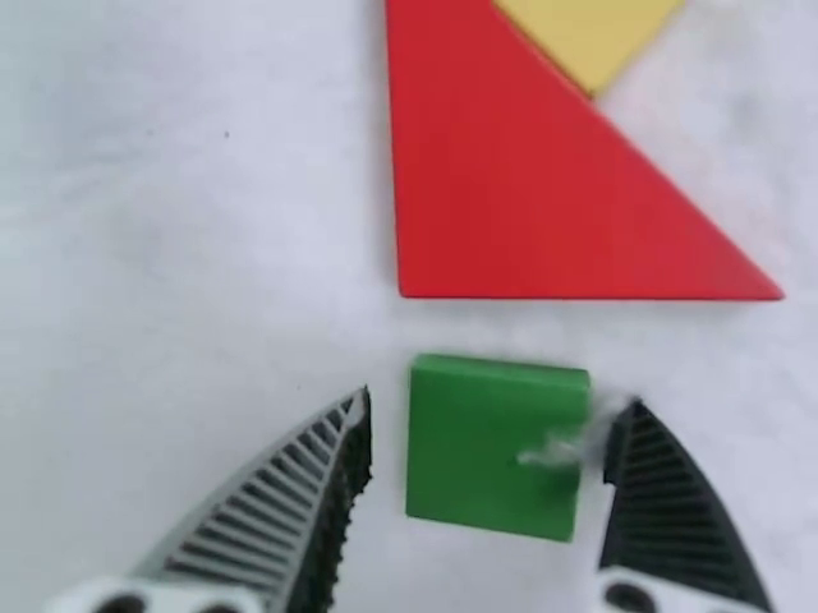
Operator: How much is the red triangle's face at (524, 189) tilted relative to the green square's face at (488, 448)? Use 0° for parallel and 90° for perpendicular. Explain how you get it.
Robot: Normal (right, down, forward): x=-0.18, y=0.31, z=-0.94
Other normal: x=-0.19, y=0.33, z=-0.92
Result: 2°.
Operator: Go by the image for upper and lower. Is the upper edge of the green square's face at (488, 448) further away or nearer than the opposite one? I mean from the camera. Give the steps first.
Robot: Normal (right, down, forward): x=-0.19, y=0.33, z=-0.92
Result: Nearer.
